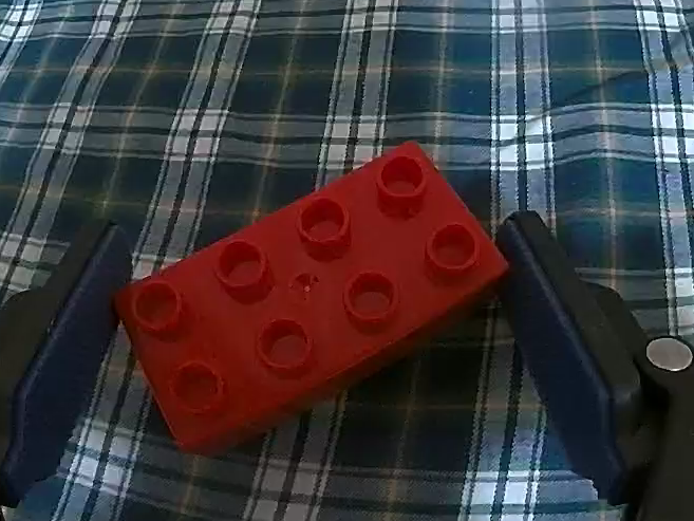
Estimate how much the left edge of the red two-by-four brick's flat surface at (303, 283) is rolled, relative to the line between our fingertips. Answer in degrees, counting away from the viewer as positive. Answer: 1
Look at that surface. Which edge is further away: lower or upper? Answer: The upper edge
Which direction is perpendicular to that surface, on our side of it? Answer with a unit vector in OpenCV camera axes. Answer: [0.04, -0.28, -0.96]
